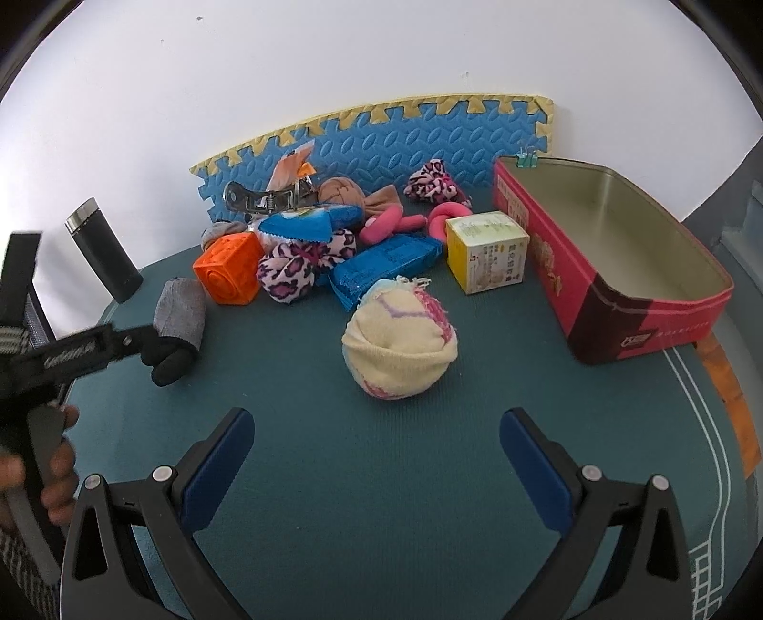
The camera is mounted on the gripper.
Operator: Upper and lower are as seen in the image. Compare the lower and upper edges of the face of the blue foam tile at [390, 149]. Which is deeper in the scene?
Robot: lower
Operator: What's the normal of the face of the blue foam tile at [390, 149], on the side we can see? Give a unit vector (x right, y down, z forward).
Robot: (-0.02, 0.64, -0.76)
